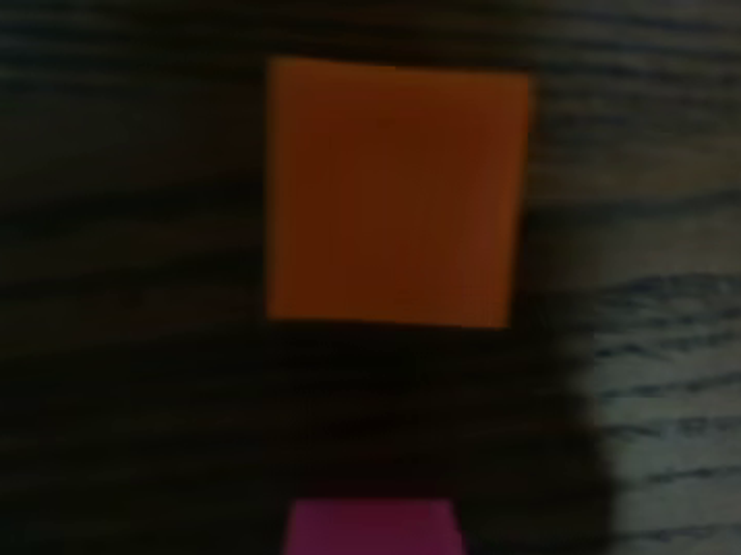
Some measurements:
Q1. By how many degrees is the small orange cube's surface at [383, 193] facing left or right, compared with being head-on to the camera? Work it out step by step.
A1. Normal (right, down, forward): [0.03, 0.18, -0.98]
Result: 3° right

